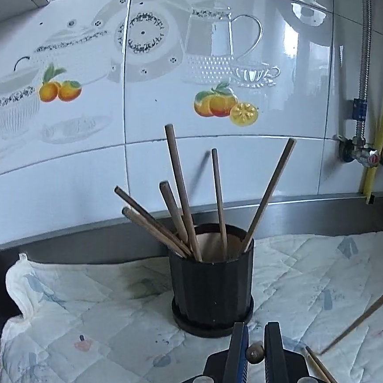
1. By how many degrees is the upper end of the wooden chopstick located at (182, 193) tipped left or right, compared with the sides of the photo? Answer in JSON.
{"direction": "left", "degrees": 12}
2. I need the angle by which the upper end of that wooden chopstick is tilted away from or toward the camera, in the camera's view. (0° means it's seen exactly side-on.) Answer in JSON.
{"direction": "toward", "degrees": 24}
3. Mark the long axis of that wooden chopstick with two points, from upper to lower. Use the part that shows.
(168, 124) and (198, 262)
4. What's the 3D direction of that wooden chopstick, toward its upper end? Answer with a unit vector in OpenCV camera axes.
[-0.19, -0.90, -0.38]
